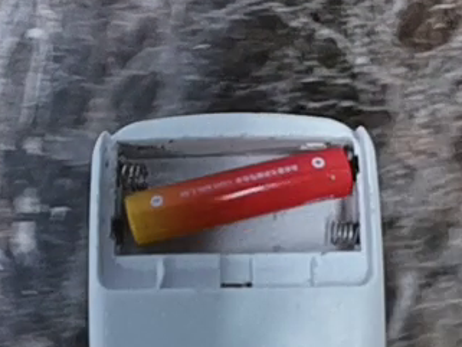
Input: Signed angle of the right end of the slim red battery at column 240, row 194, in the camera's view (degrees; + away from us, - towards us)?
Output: 5
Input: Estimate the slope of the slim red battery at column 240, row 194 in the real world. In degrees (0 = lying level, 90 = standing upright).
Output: 29°
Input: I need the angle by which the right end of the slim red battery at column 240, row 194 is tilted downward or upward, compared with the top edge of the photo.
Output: 14° up
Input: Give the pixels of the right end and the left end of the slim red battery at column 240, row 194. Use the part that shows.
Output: column 352, row 168 and column 128, row 224
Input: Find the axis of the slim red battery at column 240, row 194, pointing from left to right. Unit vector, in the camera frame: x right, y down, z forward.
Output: x=0.97, y=-0.24, z=0.07
